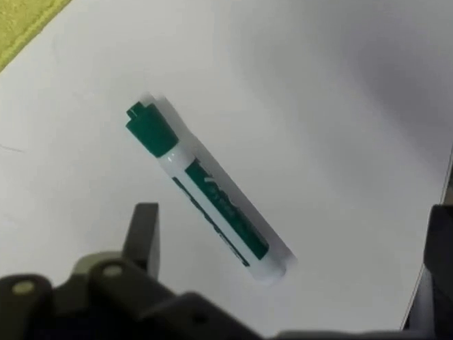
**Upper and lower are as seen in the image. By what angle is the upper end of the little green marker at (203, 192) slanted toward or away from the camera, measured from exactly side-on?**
toward the camera by 15 degrees

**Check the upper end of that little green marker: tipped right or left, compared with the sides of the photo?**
left

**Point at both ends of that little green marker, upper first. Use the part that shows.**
(132, 106) and (277, 280)

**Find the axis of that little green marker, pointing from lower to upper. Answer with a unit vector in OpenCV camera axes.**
[-0.61, -0.75, -0.25]

